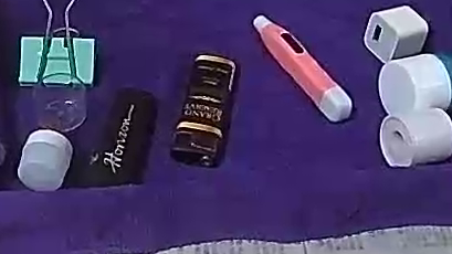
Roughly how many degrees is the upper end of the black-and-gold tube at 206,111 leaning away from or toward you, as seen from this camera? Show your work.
Ends: upper 216,55; lower 196,167
Axis, lower to upper (right, down, forward): (0.11, -0.71, 0.70)
Result: Away by 46°.
